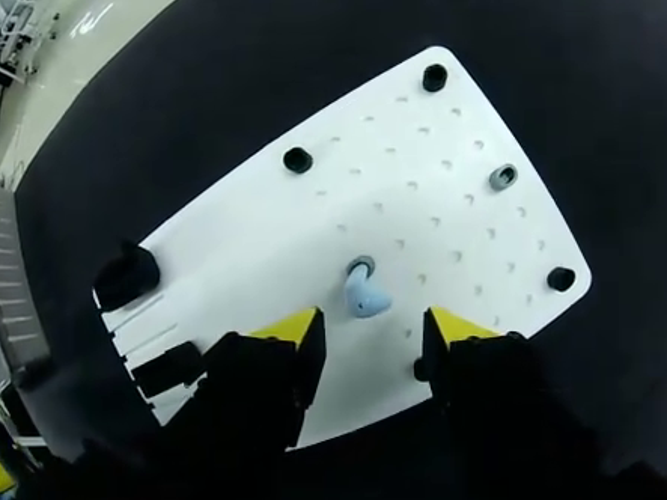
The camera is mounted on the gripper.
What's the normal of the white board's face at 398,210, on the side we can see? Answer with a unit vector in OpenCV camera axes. (-0.21, 0.03, -0.98)
